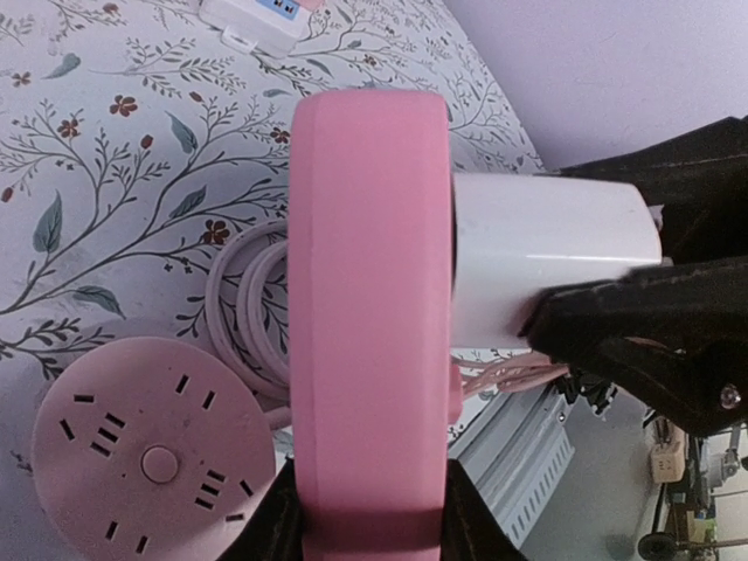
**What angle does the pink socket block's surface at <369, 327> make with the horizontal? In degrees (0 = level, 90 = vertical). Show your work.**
Normal (right, down, forward): [-0.05, 0.01, -1.00]
Up: [0.61, -0.30, -0.73]
Result: 46 deg.

